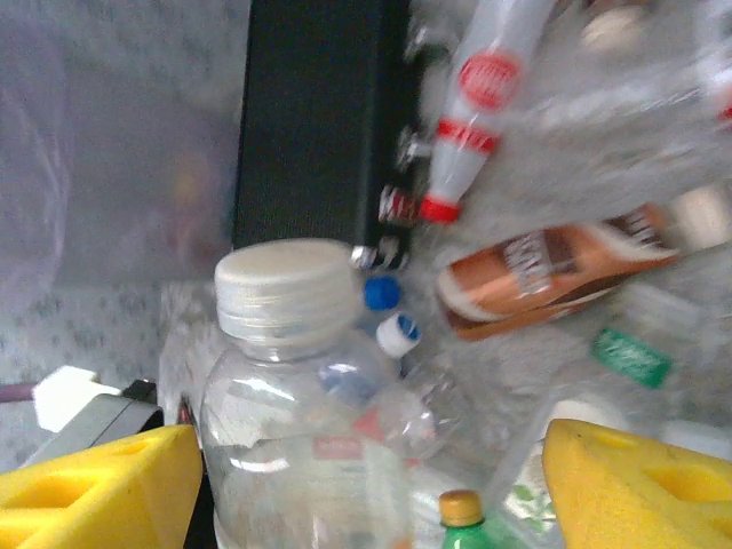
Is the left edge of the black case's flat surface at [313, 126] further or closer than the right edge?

further

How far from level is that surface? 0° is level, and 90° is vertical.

1 deg

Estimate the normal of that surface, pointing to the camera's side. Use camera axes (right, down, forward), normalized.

(-0.67, -0.05, -0.74)

